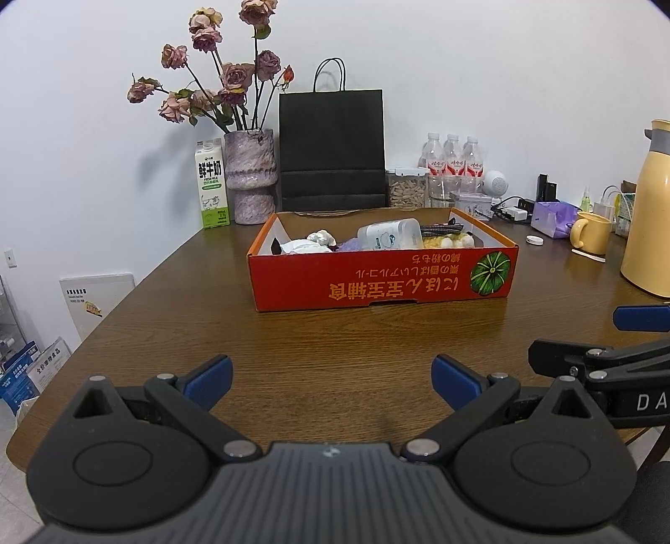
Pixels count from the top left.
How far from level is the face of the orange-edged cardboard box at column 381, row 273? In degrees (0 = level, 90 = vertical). 87°
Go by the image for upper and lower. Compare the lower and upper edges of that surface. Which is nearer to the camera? Upper
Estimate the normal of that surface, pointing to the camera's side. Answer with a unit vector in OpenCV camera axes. [0.05, 0.44, -0.90]
